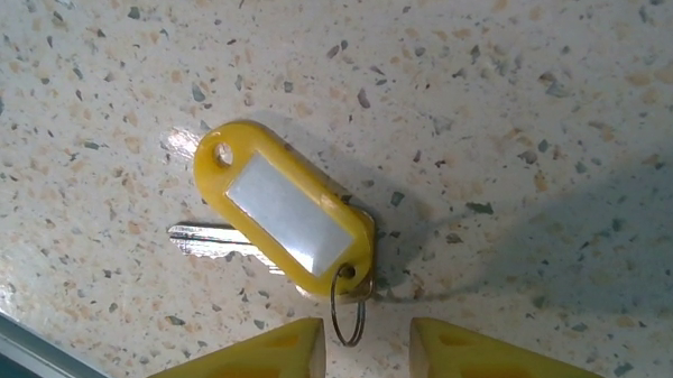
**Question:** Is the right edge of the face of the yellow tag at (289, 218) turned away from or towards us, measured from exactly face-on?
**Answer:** Towards us.

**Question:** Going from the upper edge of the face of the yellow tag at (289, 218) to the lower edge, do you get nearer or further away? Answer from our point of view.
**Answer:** Further away.

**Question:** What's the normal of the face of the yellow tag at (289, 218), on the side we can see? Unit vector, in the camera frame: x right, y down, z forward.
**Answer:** (-0.28, 0.20, -0.94)

